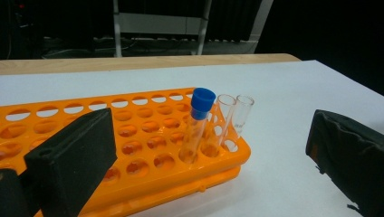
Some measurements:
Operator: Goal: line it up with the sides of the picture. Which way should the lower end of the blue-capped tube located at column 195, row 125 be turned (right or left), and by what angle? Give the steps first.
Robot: Ends: lower column 185, row 162; upper column 206, row 89
Result: Turn it 16 degrees right
